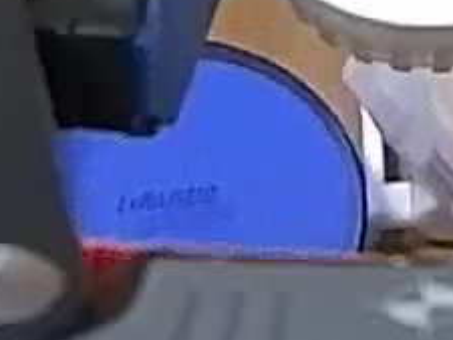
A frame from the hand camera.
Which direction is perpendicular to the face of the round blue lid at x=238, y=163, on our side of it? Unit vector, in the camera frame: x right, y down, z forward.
x=-0.01, y=-0.53, z=-0.84
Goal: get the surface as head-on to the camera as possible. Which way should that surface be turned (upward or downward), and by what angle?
turn it downward by 33 deg
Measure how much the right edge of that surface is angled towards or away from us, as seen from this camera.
0 deg
